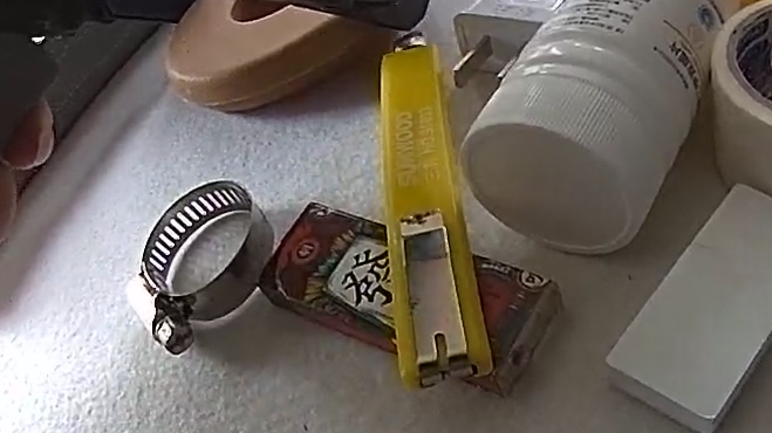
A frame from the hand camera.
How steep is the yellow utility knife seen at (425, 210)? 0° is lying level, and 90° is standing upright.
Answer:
4 degrees.
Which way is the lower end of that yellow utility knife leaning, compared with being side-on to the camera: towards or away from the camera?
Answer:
Towards the camera.
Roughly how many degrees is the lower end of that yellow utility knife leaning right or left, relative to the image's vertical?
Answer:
6 degrees right.
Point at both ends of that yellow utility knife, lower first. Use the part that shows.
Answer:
(447, 382) and (412, 39)
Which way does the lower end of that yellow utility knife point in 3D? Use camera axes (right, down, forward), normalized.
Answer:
x=0.06, y=0.70, z=-0.71
